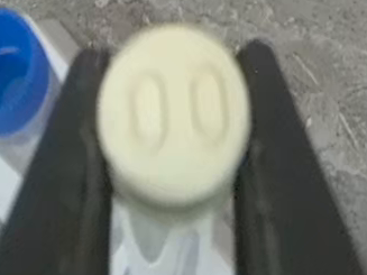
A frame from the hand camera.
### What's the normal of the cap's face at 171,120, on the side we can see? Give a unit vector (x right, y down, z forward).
[0.04, -0.23, -0.97]

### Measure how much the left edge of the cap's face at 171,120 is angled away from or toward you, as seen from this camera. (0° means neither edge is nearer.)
1 degree toward

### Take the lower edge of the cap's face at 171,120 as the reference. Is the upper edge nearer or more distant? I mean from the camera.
more distant

